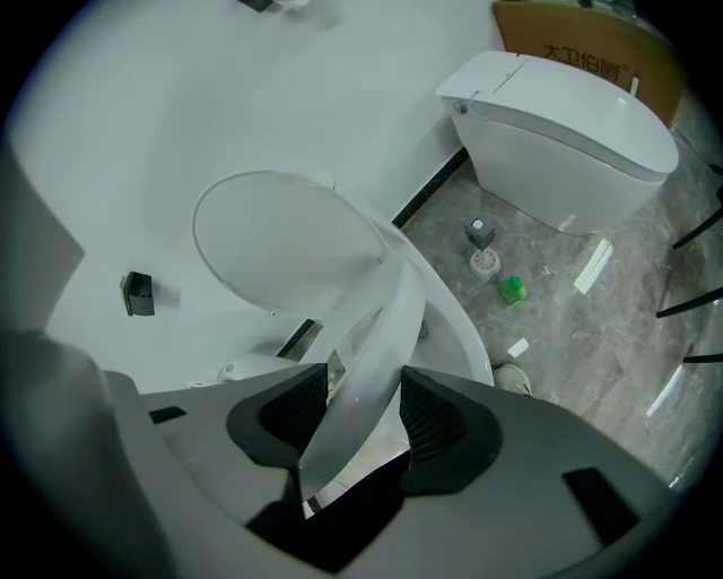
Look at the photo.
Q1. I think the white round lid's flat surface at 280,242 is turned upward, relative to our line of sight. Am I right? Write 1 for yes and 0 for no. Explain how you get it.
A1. Normal (right, down, forward): x=0.30, y=0.66, z=-0.69
Result: 0

